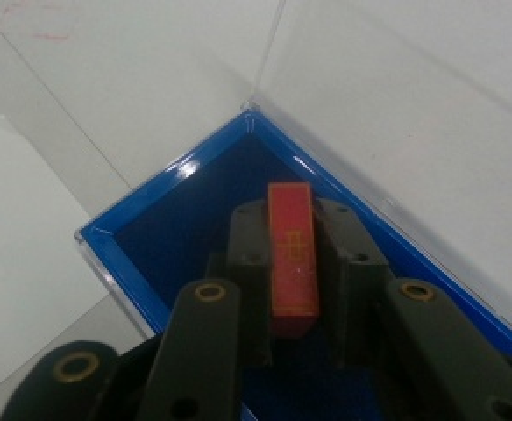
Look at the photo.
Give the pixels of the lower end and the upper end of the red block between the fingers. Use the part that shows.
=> <298, 337> and <288, 182>
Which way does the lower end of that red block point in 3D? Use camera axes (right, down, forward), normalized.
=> (0.02, 0.87, -0.50)
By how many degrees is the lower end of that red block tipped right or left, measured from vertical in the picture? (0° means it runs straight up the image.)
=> Right by 4°
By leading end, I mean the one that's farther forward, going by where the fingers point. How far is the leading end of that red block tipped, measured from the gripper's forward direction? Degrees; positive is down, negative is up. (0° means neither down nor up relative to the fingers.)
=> -42
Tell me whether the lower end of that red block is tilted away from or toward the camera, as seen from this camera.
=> Toward
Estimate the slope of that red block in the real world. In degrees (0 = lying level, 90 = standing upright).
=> 5°
